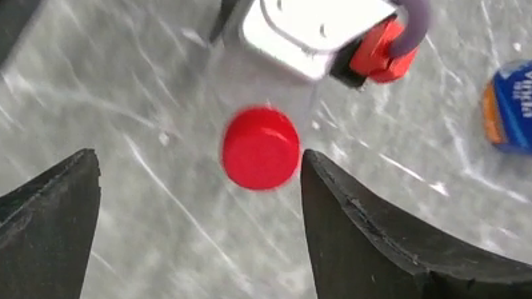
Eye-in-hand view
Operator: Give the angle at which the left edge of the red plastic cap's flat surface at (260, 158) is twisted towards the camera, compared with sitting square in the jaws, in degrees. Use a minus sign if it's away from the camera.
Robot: -4
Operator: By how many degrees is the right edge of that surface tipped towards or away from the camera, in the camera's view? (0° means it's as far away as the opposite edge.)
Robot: 1° towards the camera.
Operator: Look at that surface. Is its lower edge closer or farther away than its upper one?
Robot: Farther away.
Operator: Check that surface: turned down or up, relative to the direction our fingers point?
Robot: Up.
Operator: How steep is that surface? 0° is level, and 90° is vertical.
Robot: 33°.
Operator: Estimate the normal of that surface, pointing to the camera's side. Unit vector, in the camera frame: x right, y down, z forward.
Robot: x=0.00, y=0.52, z=-0.85
